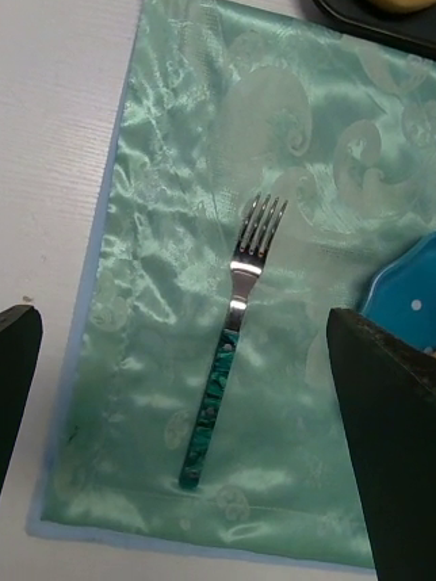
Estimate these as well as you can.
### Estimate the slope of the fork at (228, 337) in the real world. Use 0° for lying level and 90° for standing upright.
1°

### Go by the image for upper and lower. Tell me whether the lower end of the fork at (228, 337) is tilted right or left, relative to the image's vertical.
left

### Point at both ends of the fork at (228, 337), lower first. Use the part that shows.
(187, 489) and (266, 195)

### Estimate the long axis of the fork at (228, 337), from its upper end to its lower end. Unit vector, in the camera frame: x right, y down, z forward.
(-0.26, 0.96, -0.02)

